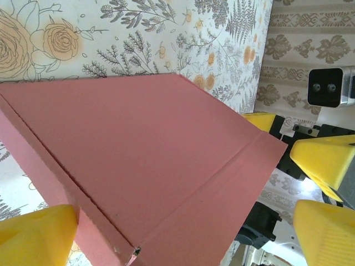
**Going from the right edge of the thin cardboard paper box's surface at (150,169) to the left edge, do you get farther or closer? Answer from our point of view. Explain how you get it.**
Normal (right, down, forward): (0.33, -0.79, -0.51)
Result: closer

